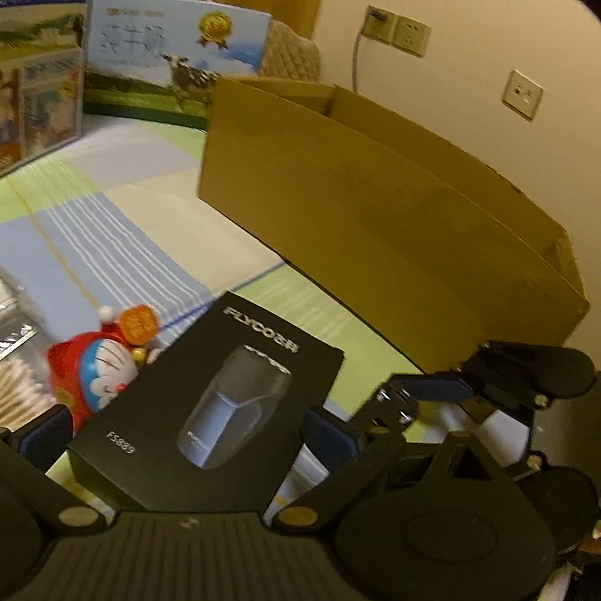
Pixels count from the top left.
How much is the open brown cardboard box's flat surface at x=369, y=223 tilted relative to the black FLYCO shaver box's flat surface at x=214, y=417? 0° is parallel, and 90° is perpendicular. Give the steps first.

Normal (right, down, forward): (-0.58, 0.39, -0.71)
Other normal: (0.35, -0.71, -0.61)
Result: 87°

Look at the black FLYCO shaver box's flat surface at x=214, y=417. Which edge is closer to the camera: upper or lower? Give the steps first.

Normal (right, down, forward): (0.35, -0.71, -0.61)
Result: lower

